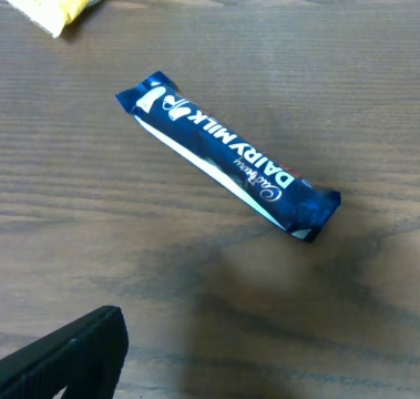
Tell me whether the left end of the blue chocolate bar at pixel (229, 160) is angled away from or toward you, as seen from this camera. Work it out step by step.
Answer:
Ends: left (124, 84); right (323, 227)
Axis, right to left (right, down, forward): [-0.72, -0.57, 0.40]
Result: away from me
